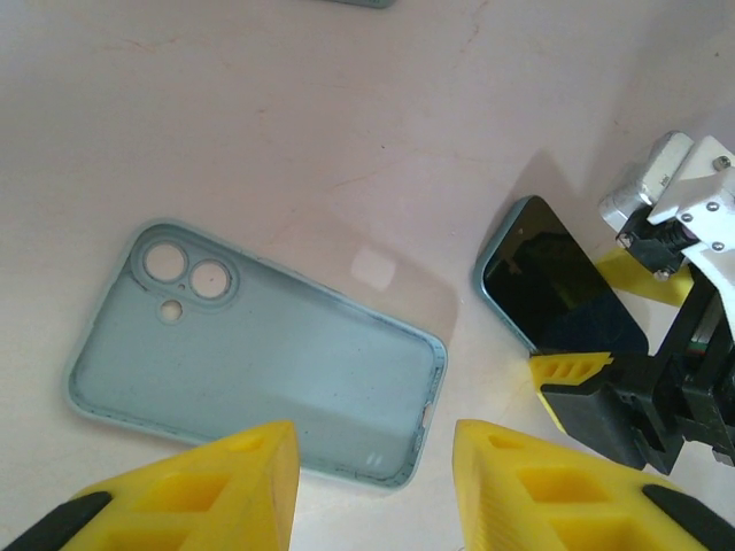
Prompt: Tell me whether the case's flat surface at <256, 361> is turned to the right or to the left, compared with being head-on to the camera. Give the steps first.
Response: Normal (right, down, forward): x=0.47, y=-0.11, z=-0.87
Result: Right

